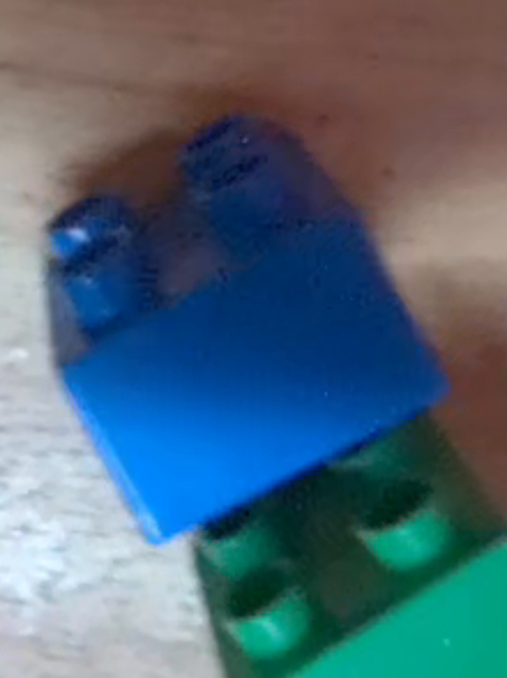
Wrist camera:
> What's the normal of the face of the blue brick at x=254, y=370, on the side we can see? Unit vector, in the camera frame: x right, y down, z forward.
[0.17, 0.29, -0.94]
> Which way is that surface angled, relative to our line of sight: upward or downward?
down
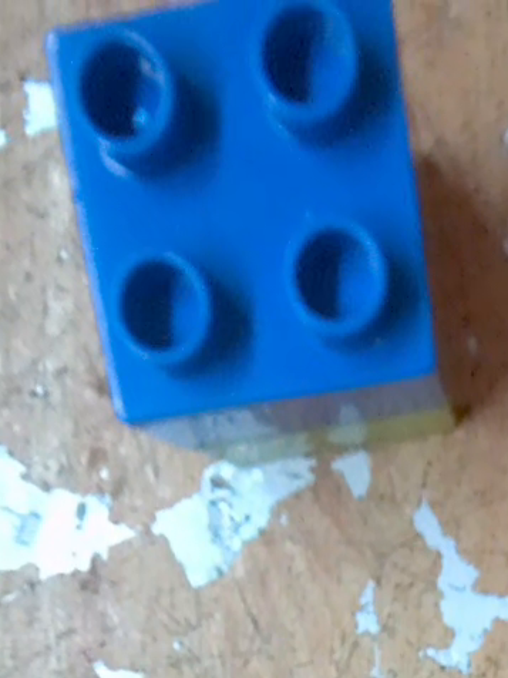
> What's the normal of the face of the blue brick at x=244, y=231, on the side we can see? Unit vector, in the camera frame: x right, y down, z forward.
[-0.20, -0.16, -0.97]
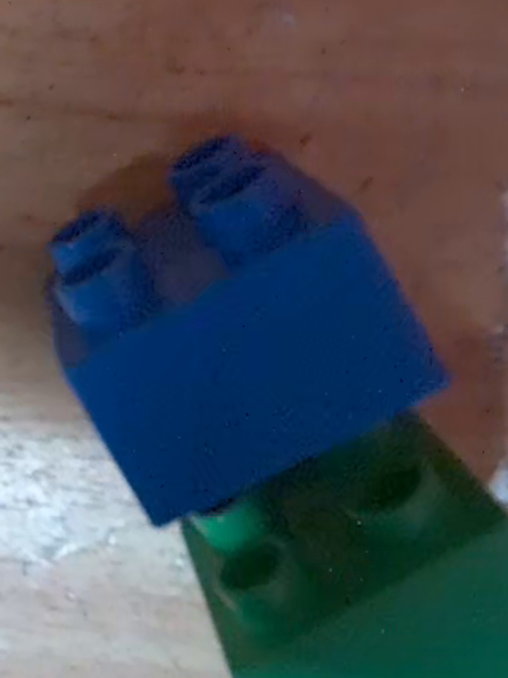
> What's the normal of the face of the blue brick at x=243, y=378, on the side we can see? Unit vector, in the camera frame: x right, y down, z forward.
[0.21, 0.31, -0.93]
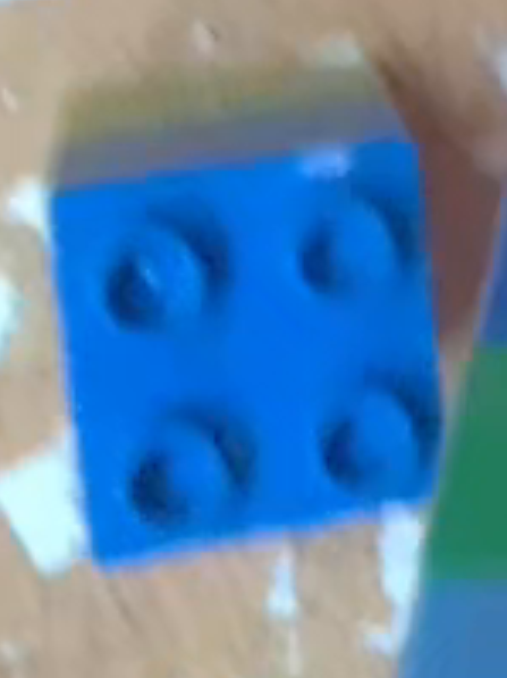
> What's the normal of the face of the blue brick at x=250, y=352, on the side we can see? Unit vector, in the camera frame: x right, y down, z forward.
[0.06, 0.27, -0.96]
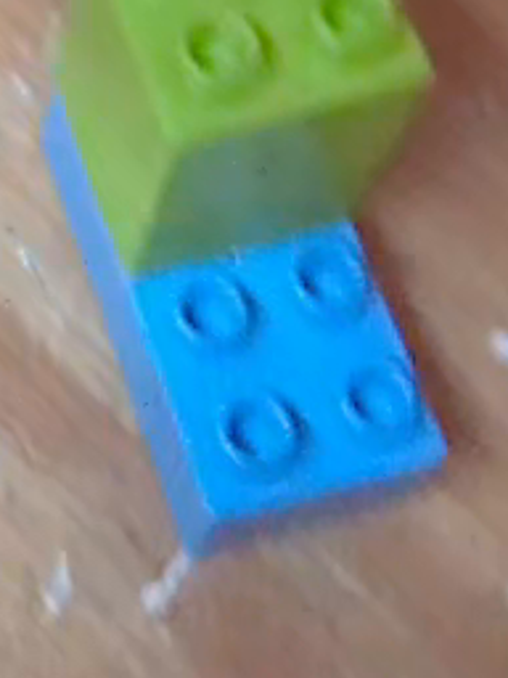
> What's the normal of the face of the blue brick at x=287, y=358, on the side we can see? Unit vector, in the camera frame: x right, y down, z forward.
[0.17, -0.34, -0.92]
